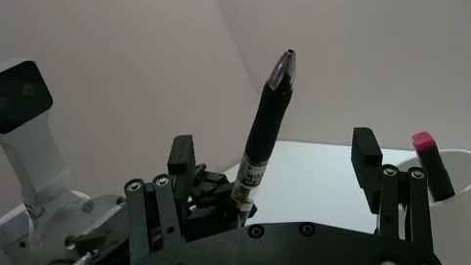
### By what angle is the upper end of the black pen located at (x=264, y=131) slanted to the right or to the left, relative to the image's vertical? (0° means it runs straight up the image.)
To the right by 18 deg.

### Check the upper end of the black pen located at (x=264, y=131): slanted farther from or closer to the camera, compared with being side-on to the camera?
Closer to the camera.

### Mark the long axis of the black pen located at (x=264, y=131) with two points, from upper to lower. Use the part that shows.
(x=291, y=49) and (x=234, y=222)

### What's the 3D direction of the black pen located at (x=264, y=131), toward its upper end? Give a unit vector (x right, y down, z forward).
x=0.18, y=-0.68, z=-0.71

